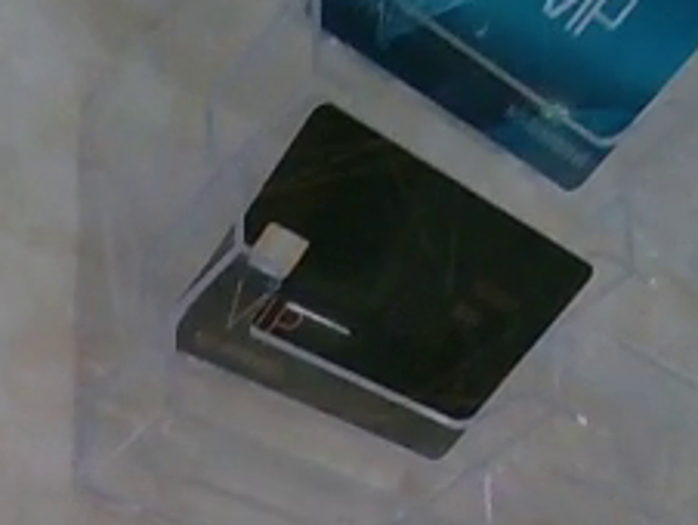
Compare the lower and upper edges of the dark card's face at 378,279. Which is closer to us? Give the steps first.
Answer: Normal (right, down, forward): [0.44, 0.43, -0.79]
Result: upper
